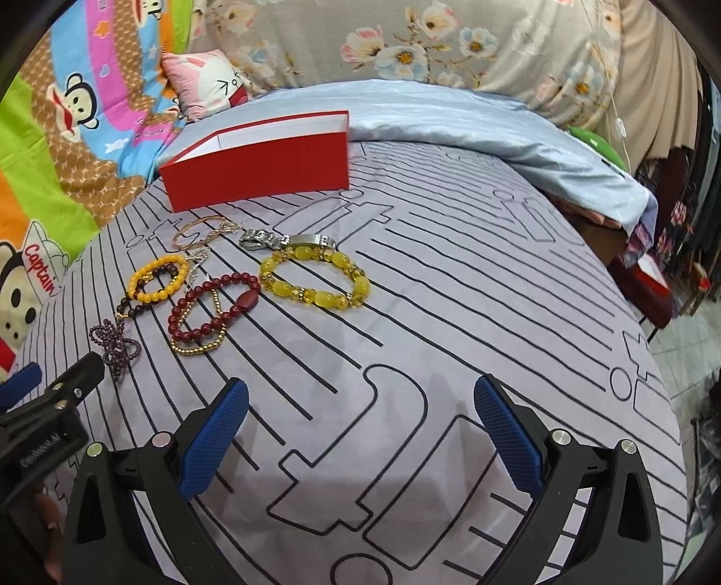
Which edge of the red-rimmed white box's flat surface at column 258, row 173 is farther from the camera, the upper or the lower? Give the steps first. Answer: Normal (right, down, forward): [0.03, 0.73, -0.69]
Result: lower
